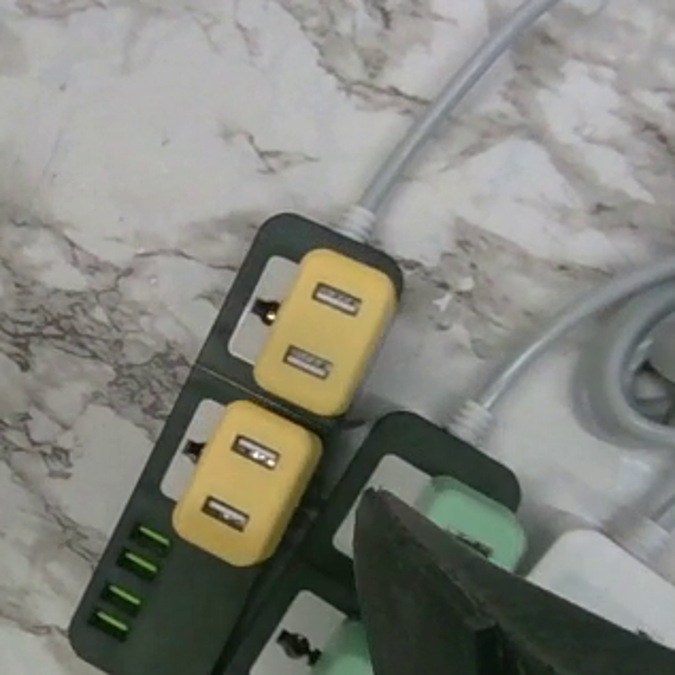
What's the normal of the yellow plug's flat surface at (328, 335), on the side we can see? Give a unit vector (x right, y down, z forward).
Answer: x=-0.05, y=-0.06, z=-1.00
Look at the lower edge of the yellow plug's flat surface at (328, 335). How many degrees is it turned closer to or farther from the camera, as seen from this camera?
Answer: Closer to the camera by 3 deg.
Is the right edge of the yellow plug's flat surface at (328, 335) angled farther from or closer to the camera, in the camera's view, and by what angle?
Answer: Closer to the camera by 3 deg.
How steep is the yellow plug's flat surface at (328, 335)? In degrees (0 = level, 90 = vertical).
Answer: 1 deg.
